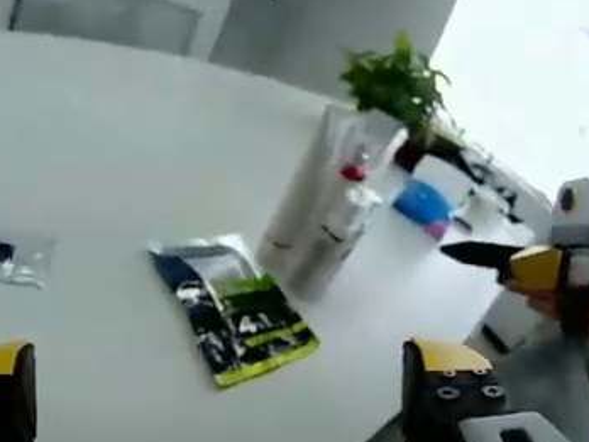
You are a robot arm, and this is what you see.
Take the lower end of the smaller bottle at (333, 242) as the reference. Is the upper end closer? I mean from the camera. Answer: Yes
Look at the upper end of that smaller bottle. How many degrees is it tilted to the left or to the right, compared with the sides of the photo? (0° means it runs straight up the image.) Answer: 34° to the right
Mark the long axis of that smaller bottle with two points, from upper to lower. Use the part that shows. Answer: (368, 187) and (296, 295)
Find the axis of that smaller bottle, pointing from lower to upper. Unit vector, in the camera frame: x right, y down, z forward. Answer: (0.48, -0.79, -0.38)
